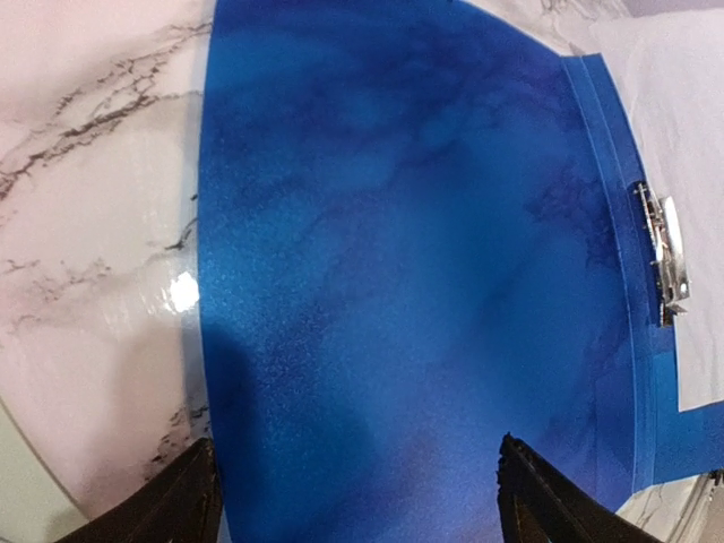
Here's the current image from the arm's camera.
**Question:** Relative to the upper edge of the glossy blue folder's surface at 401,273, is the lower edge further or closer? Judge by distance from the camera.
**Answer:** closer

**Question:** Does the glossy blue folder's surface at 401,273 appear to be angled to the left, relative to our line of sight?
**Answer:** no

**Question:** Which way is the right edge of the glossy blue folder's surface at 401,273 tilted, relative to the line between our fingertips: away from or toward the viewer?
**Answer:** away from the viewer

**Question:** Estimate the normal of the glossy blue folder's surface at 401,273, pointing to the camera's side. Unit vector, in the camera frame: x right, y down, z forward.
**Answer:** x=0.43, y=-0.18, z=-0.88

